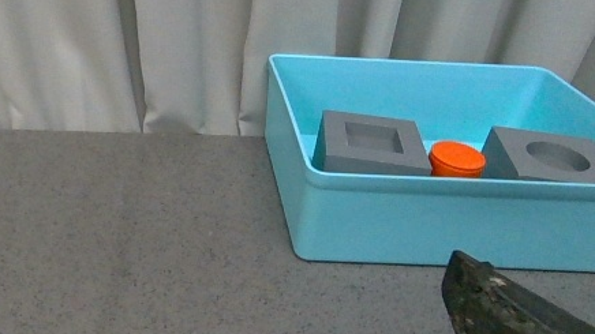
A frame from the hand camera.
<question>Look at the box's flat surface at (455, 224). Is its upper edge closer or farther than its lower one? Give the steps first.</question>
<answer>Normal (right, down, forward): x=0.15, y=0.64, z=-0.75
Result: Closer.</answer>
